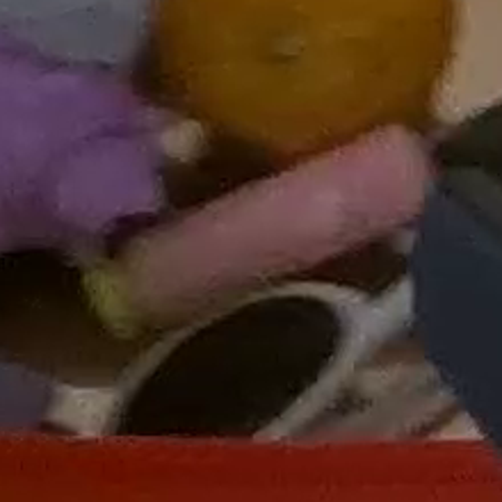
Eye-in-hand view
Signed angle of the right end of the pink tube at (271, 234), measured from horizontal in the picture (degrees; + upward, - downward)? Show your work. Ends: right (437, 164); left (104, 302)
Result: 23
